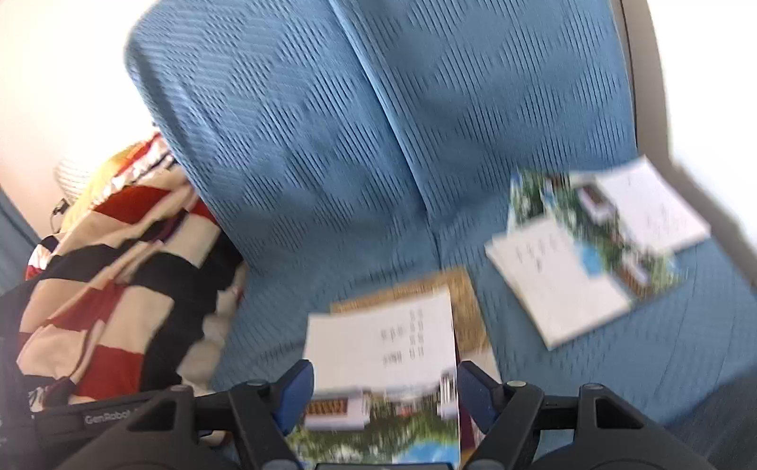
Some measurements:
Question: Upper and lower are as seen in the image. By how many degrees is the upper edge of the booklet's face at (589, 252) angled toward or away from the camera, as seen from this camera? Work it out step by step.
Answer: Normal (right, down, forward): (-0.41, -0.72, -0.56)
Result: Away from the camera by 45 degrees

